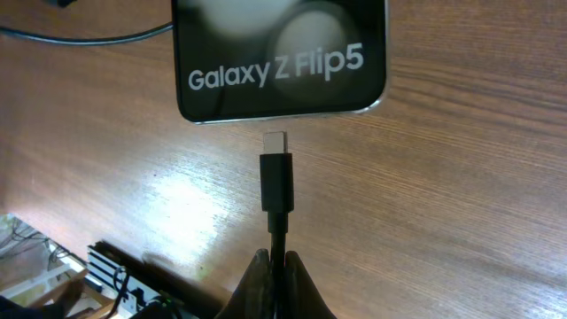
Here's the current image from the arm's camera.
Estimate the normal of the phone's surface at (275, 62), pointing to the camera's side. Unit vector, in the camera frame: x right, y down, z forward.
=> (-0.39, 0.08, -0.92)
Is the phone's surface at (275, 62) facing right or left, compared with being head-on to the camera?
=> Left
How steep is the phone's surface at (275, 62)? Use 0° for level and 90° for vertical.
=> 5°
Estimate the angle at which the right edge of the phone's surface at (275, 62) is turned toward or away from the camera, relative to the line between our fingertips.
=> 23° toward
